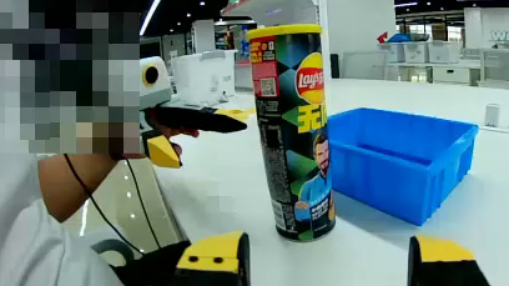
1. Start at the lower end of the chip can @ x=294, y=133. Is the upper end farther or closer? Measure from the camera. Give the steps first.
Ends: upper x=285, y=25; lower x=307, y=240
Axis, lower to upper (right, down, forward): x=-0.14, y=-0.94, z=-0.31
Result: closer
